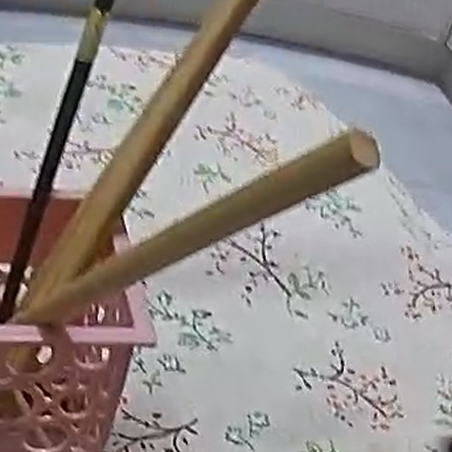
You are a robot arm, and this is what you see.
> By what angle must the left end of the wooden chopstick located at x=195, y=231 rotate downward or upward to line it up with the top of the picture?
turn it 27° up
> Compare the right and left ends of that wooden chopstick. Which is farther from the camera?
left
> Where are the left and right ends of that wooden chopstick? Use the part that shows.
x=19, y=327 and x=375, y=143
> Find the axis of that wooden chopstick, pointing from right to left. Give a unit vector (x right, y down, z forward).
x=-0.66, y=0.34, z=0.67
